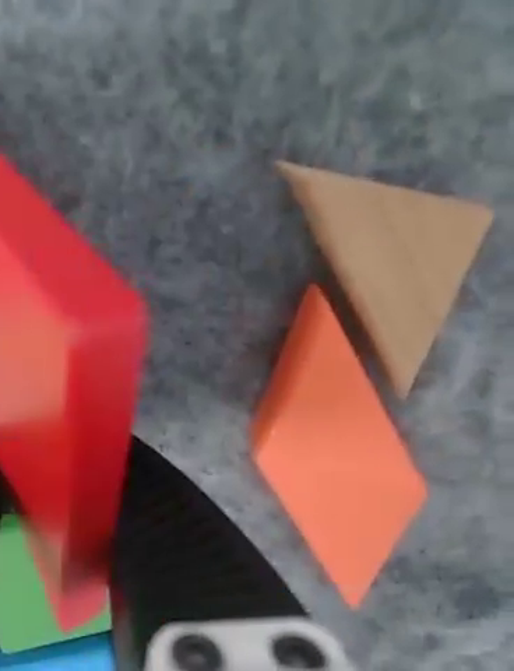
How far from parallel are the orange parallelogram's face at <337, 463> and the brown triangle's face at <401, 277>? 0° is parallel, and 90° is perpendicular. 8°
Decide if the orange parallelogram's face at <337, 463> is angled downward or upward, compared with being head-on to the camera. down
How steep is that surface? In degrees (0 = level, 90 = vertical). 1°
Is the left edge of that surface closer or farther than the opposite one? closer
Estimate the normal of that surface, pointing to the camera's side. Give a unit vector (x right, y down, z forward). [0.25, 0.42, -0.87]
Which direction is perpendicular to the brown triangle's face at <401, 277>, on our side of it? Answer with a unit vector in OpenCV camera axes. [0.13, 0.37, -0.92]
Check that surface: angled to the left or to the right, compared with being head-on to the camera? right
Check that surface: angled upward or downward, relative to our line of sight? down
